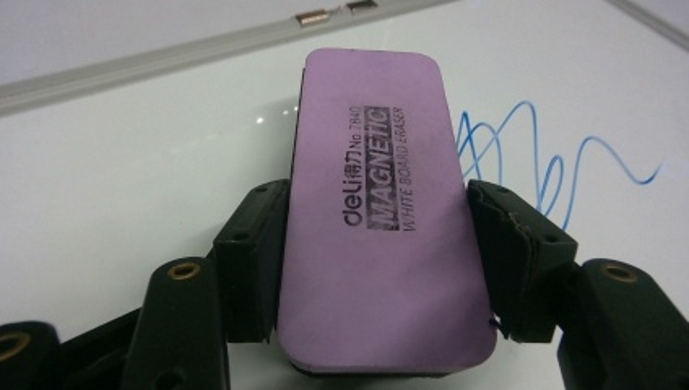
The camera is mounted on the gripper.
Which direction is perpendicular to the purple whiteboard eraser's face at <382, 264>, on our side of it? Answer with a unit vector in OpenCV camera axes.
(0.10, -0.44, -0.89)

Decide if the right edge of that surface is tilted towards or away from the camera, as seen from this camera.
away

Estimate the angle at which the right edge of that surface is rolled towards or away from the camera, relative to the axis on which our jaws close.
away by 6 deg

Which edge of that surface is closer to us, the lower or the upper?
lower

